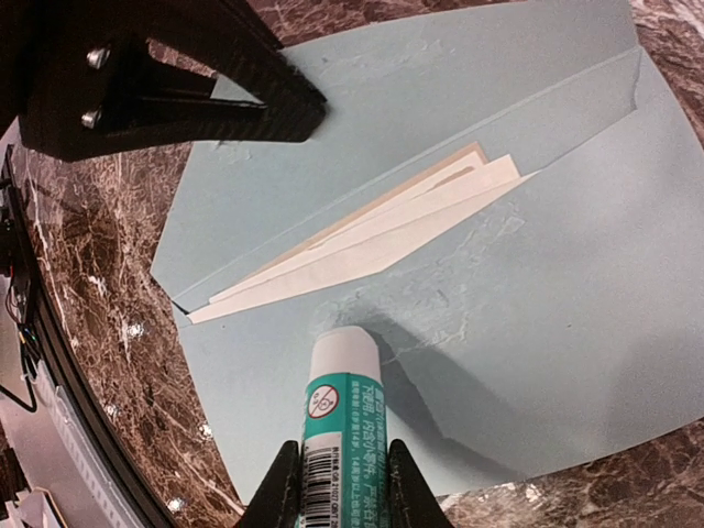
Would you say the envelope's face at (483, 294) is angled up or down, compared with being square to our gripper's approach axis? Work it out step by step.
Normal (right, down, forward): [-0.44, 0.04, -0.90]
Fingers: [-0.02, -0.43, 0.90]
Result: Up.

